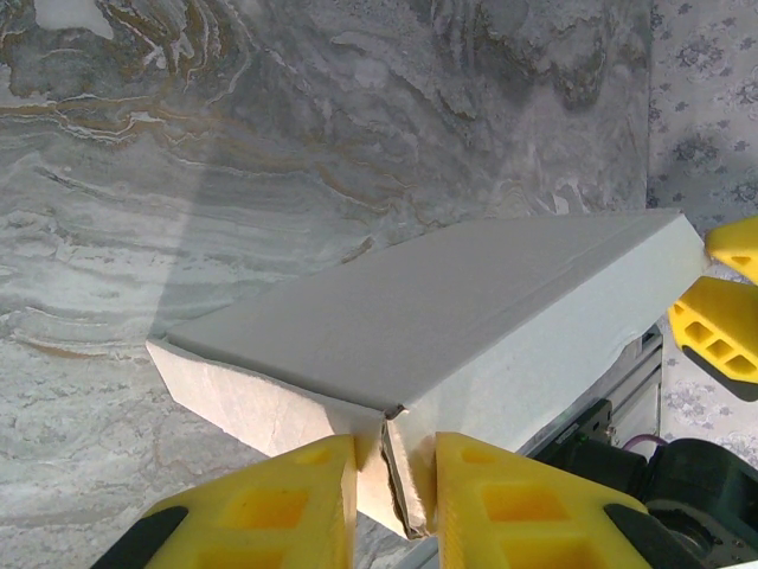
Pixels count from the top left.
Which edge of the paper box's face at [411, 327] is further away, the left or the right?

The left edge

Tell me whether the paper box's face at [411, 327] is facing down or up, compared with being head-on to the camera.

Up

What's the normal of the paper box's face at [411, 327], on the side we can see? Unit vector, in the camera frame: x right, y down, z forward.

[-0.20, -0.95, -0.26]

